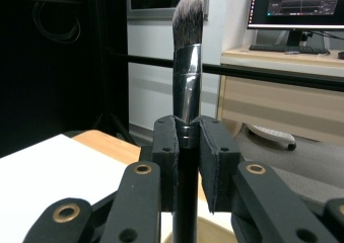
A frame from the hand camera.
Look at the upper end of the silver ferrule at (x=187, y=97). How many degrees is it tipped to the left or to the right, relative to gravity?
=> to the left by 4 deg
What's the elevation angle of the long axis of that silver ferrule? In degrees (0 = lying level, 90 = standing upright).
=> 78 deg
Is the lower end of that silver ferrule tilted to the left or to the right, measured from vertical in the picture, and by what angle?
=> to the left by 1 deg
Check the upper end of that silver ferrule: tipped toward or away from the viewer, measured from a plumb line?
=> away from the viewer
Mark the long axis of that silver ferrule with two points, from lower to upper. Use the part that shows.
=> (x=186, y=147) and (x=188, y=45)
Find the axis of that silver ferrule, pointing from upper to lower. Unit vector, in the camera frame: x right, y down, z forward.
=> x=0.00, y=0.98, z=0.21
